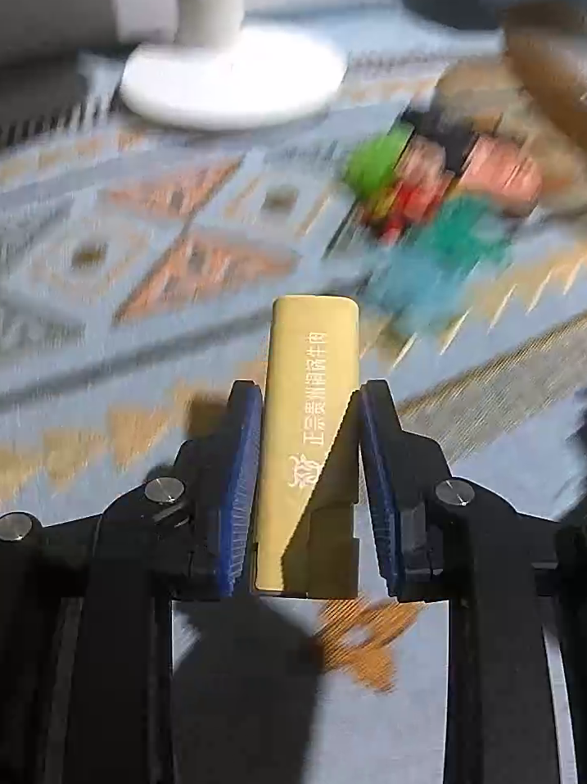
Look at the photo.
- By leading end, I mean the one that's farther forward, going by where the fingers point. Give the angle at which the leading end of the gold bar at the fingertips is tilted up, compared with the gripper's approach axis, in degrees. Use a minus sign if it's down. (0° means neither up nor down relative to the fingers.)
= 38
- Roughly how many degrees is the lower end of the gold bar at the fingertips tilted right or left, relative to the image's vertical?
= 2 degrees left.
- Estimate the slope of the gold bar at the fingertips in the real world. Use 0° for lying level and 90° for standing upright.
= 6 degrees.
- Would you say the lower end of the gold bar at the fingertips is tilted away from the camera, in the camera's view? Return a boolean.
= False
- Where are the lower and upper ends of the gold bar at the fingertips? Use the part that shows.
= (302, 597) and (315, 295)
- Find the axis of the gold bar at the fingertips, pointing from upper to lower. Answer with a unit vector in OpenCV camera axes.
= x=-0.06, y=0.93, z=-0.38
